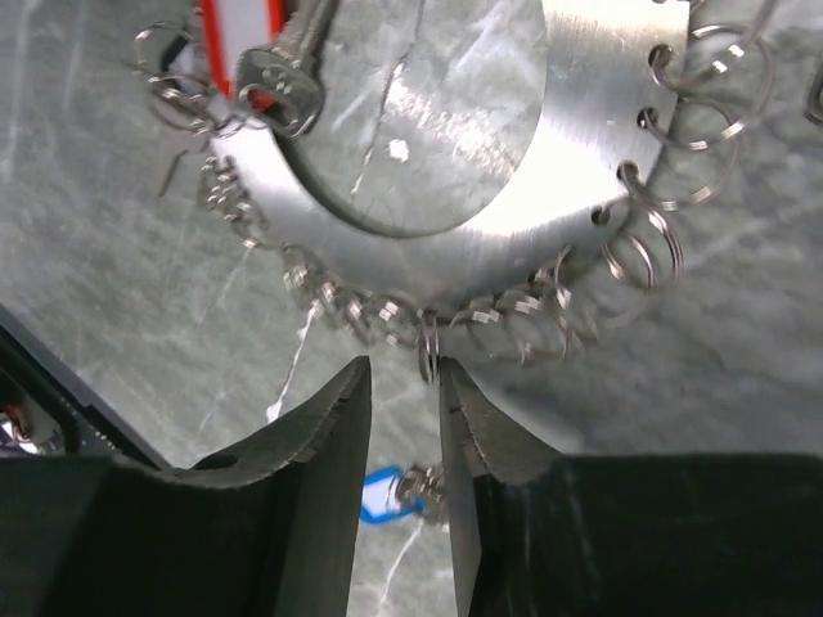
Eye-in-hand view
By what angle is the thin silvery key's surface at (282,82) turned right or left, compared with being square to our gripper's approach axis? 4 deg right
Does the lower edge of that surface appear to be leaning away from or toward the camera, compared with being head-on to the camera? Away from the camera
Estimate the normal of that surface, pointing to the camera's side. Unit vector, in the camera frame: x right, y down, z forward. x=0.04, y=0.60, z=-0.80
